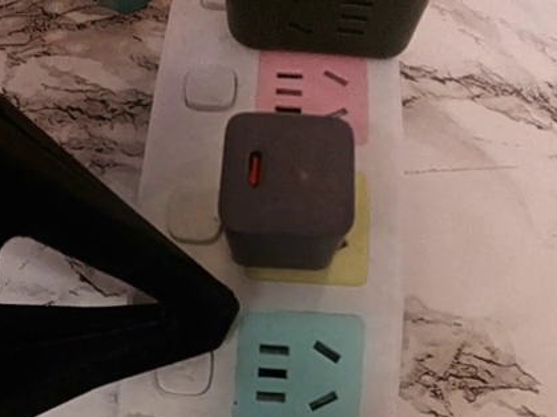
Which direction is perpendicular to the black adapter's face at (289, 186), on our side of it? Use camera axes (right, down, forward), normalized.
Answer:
[0.00, -0.33, -0.94]
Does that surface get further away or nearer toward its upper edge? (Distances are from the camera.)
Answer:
further away
